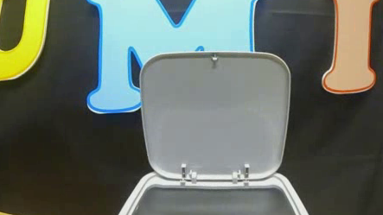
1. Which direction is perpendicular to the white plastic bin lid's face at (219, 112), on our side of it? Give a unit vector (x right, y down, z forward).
x=-0.11, y=0.29, z=-0.95
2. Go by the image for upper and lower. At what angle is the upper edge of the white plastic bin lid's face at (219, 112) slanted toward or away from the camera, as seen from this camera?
18° toward
